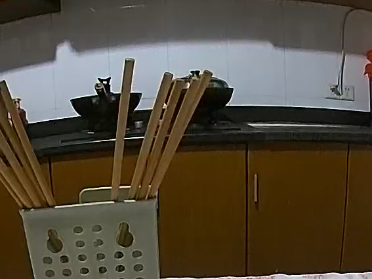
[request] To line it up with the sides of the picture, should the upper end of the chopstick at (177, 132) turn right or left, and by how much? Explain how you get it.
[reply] Ends: upper (206, 69); lower (150, 197)
Result: turn it 23° left
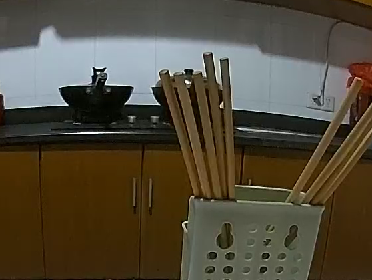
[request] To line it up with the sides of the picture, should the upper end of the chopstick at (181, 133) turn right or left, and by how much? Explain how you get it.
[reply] Ends: upper (163, 69); lower (198, 197)
Result: turn it 15° right
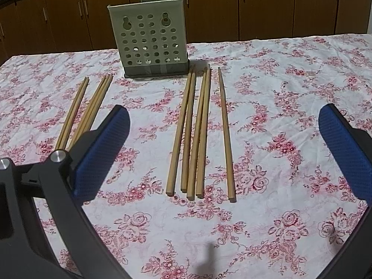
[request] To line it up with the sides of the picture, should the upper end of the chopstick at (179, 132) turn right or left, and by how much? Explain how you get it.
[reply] Ends: upper (191, 69); lower (169, 196)
Result: turn it 10° left
